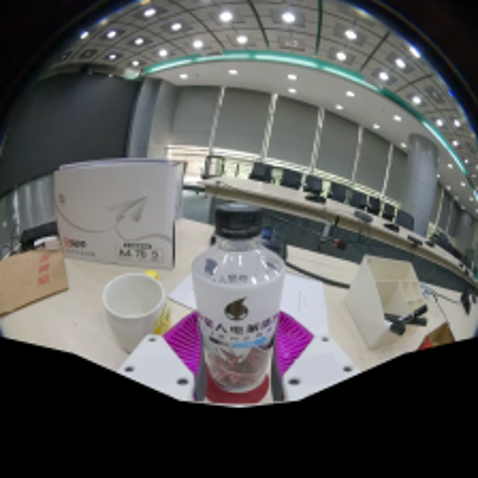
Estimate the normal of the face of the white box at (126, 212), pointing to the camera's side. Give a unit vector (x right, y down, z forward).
(0.21, 0.44, -0.87)

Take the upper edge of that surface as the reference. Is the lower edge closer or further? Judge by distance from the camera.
Further.

